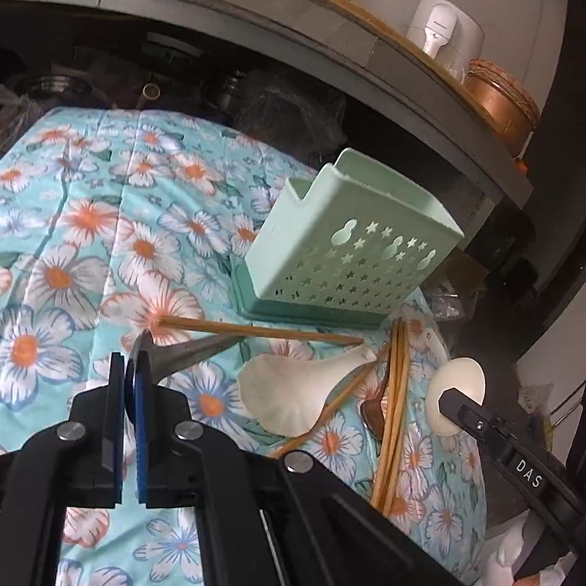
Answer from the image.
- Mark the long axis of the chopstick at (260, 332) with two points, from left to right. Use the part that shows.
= (156, 320) and (363, 340)
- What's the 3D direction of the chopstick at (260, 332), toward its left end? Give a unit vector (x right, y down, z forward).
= x=-0.76, y=-0.13, z=-0.64
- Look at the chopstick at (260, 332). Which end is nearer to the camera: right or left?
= The left end
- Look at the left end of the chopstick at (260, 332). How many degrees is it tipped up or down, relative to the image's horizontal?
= Up by 6 degrees
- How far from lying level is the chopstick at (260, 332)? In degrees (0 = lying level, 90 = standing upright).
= 2 degrees
